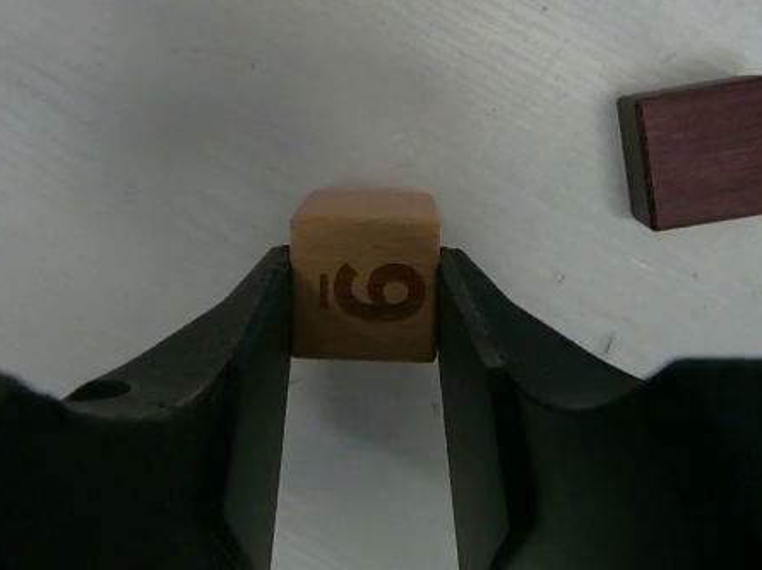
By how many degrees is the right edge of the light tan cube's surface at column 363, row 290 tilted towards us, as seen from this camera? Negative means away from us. 3
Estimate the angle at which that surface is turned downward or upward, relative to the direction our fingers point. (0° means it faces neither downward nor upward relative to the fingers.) 44 deg upward
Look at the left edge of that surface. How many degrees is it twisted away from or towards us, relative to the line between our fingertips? 2 deg away from us
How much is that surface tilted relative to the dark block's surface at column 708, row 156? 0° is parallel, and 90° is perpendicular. 1 deg
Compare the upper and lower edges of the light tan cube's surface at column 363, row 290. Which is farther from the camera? the lower edge
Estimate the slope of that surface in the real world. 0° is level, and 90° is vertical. 1 deg
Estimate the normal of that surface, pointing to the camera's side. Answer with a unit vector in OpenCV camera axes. (-0.03, 0.28, -0.96)
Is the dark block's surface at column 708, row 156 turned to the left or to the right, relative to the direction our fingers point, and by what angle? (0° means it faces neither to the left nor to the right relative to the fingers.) 3 deg to the left
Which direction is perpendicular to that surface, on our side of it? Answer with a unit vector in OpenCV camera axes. (-0.03, 0.25, -0.97)
